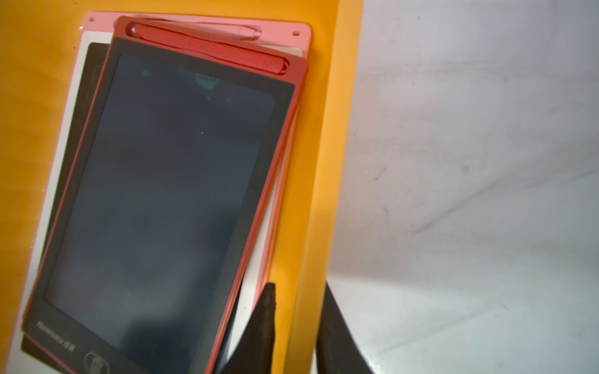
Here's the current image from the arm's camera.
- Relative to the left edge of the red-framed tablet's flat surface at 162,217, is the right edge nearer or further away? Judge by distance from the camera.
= nearer
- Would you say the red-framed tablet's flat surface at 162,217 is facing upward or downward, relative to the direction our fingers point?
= upward
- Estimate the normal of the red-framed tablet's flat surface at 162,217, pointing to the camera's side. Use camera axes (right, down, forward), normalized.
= (-0.16, 0.00, -0.99)
